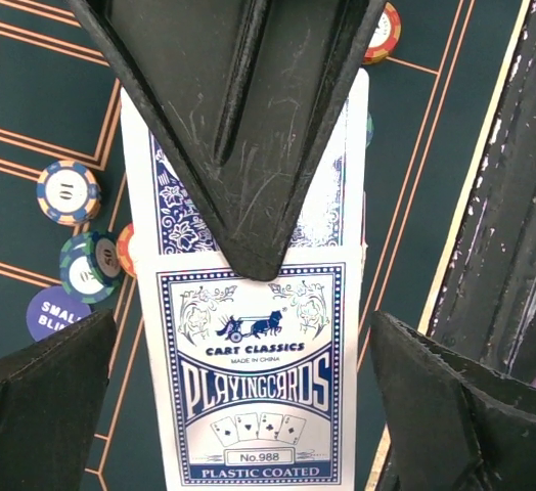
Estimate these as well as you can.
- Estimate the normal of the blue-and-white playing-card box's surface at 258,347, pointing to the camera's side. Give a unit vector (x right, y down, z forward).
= [0.03, 0.26, -0.97]
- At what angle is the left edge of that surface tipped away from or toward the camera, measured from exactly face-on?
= 1° toward
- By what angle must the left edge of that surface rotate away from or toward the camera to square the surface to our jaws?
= turn it 1° away from the camera
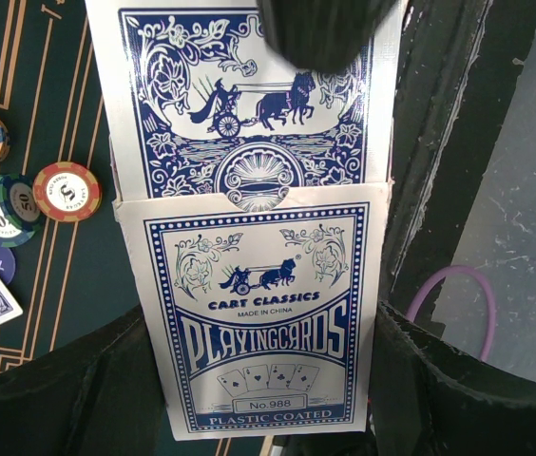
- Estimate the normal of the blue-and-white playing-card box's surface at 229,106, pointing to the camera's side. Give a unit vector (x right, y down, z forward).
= [0.07, 0.36, -0.93]
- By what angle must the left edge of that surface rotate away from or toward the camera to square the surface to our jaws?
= turn it 6° away from the camera
